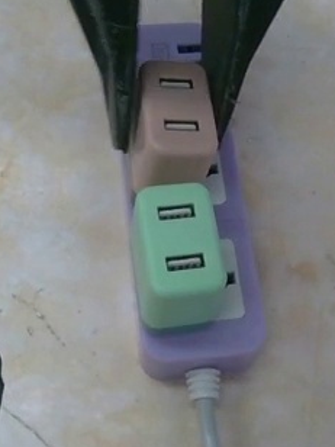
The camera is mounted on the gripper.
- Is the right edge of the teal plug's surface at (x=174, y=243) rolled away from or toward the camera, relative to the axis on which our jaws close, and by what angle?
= away from the camera by 6°
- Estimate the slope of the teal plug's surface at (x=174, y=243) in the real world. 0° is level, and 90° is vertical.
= 2°
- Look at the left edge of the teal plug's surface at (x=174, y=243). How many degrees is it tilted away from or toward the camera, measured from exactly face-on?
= toward the camera by 4°
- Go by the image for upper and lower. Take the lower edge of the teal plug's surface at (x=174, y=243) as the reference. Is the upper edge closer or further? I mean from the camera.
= further
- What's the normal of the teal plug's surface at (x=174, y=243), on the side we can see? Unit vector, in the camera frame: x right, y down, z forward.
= x=0.06, y=-0.38, z=-0.92
